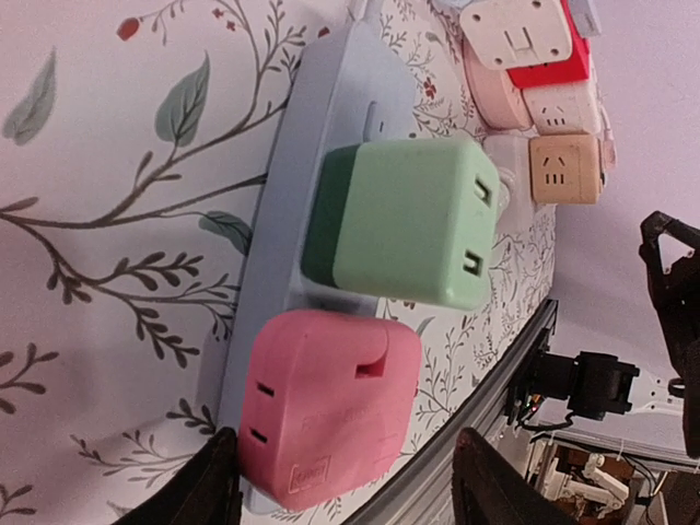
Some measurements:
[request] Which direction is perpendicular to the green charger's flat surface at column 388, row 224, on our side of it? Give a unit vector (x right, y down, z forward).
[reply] x=-0.57, y=-0.17, z=-0.80
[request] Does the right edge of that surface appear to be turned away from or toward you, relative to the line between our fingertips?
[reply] Toward
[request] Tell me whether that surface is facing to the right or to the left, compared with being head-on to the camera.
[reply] Left
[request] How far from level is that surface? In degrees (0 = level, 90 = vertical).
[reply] 86 degrees
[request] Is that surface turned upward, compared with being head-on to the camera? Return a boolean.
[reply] True
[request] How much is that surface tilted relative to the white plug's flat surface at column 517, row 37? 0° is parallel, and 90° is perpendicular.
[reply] 76 degrees
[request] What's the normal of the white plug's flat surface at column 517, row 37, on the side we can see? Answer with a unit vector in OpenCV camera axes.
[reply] x=-0.34, y=0.91, z=-0.25
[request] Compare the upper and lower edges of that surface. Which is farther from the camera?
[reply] Lower
